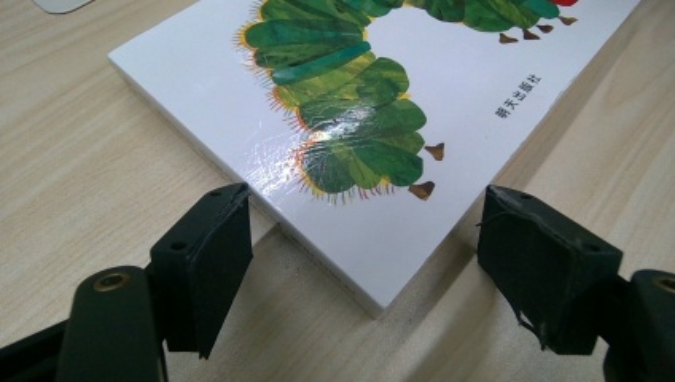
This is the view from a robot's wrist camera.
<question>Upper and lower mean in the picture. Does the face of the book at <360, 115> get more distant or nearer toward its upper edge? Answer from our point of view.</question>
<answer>More distant</answer>
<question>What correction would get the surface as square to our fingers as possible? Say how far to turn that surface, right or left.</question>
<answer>Turn it left by 2°</answer>
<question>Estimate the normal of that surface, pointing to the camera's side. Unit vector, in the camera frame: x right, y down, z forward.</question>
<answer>x=0.03, y=-0.45, z=-0.89</answer>
